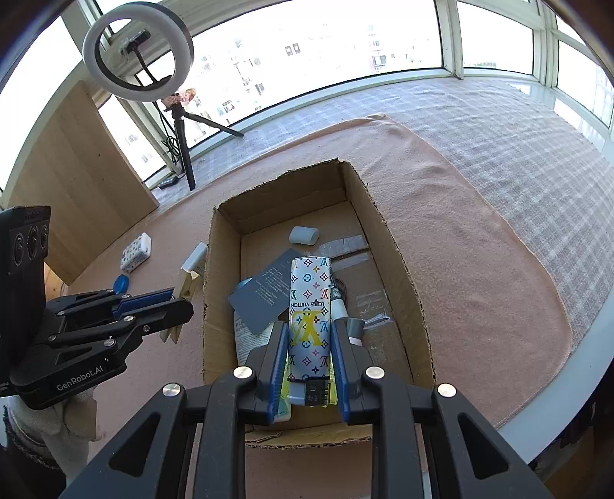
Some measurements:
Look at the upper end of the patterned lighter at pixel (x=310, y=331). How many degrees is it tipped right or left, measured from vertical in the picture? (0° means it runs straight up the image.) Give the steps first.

Ends: upper (x=312, y=256); lower (x=307, y=405)
Result: 2° right

